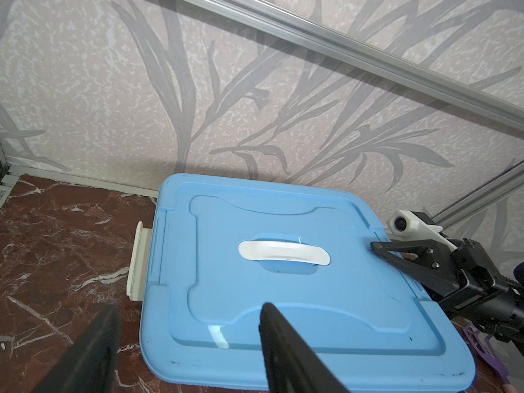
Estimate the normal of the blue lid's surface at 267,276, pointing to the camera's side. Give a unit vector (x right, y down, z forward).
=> x=0.34, y=-0.68, z=-0.65
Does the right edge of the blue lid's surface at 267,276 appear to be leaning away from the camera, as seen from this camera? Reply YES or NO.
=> YES
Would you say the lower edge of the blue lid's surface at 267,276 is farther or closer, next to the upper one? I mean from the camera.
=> Closer.
